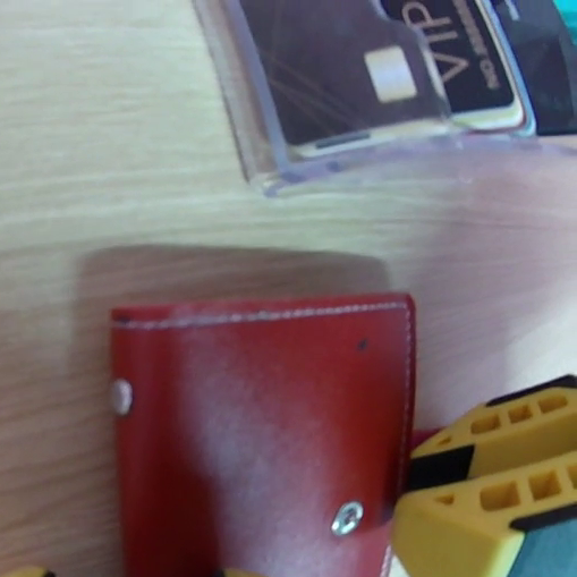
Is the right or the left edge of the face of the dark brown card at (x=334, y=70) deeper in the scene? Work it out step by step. Normal (right, down, forward): (-0.42, 0.17, -0.89)
Result: the left edge
